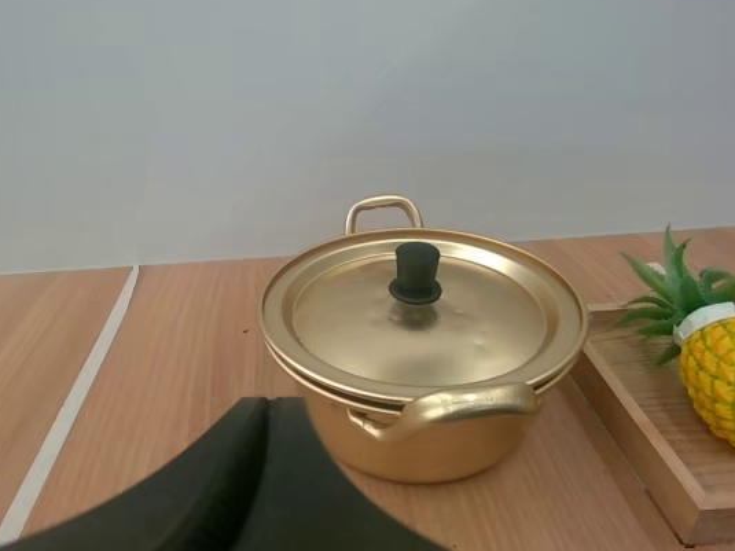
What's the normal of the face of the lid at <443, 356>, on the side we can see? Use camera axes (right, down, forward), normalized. x=-0.02, y=-0.86, z=-0.50
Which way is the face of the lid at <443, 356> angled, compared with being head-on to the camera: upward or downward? Up
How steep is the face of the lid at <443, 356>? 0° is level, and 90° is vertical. 1°
